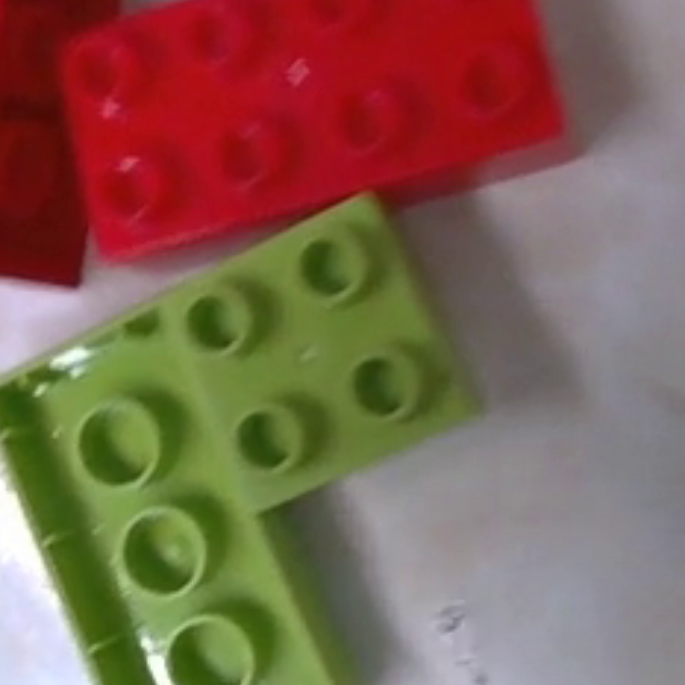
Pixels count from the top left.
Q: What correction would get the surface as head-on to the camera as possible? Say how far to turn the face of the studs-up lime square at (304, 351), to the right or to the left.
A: turn it right by 13 degrees
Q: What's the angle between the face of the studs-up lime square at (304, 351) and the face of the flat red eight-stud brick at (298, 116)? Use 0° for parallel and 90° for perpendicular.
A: 2 degrees
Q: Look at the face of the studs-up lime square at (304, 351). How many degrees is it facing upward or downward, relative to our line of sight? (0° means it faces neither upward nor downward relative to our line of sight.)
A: up by 2 degrees
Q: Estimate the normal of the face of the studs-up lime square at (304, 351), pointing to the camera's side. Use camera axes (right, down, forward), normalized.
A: [-0.20, -0.04, -0.98]
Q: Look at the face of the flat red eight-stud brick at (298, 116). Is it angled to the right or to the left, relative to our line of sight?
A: left
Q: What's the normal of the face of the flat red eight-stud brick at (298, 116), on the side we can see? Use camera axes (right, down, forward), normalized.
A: [-0.23, -0.03, -0.97]
